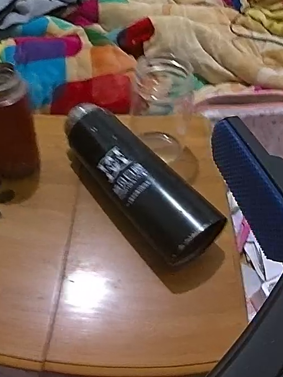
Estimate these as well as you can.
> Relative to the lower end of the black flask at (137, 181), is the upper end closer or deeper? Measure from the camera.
Deeper.
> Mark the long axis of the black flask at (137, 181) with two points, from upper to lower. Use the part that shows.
(73, 107) and (202, 252)
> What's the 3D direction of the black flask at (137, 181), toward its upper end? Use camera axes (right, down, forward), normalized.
[-0.57, -0.66, 0.48]
